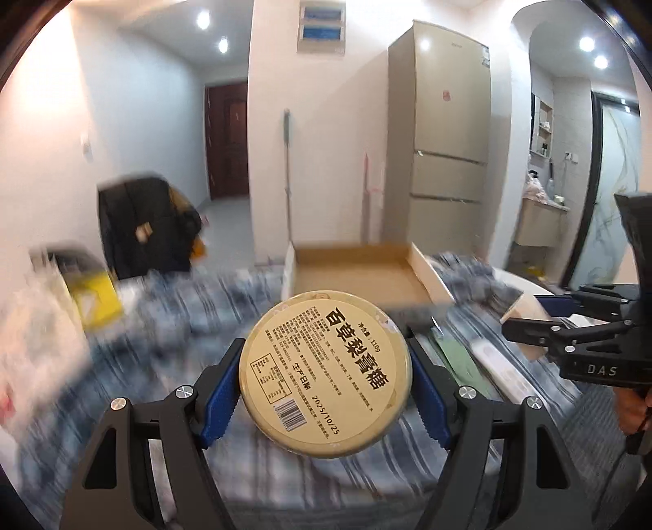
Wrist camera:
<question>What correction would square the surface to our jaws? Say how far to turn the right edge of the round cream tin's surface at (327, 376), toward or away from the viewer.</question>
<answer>turn it away from the viewer by 7 degrees</answer>
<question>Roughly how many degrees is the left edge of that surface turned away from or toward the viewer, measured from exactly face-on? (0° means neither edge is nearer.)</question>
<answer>away by 6 degrees</answer>
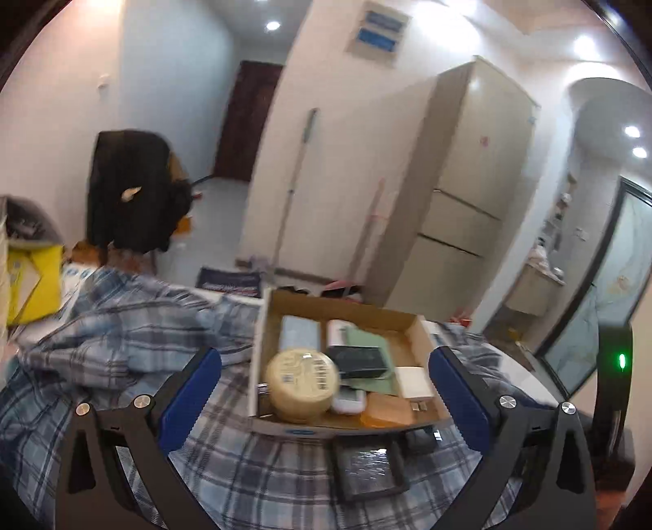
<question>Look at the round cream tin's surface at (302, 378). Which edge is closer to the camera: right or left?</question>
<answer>left</answer>
